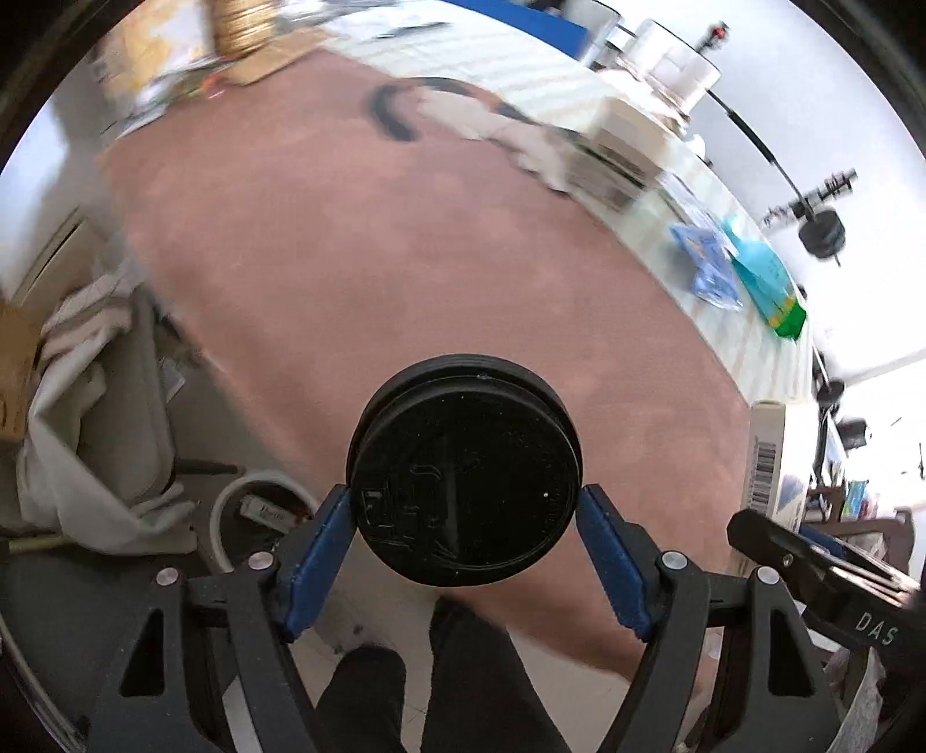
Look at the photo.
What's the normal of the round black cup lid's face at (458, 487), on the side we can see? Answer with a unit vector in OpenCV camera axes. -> (0.02, 0.10, -0.99)
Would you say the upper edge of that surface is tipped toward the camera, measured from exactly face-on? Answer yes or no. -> Yes.
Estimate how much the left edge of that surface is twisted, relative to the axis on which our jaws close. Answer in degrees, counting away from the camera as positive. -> -1
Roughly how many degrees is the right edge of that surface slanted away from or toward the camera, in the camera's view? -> Away by 1°.
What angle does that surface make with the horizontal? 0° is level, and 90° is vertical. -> 25°.
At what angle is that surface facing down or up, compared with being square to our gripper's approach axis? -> Up by 7°.
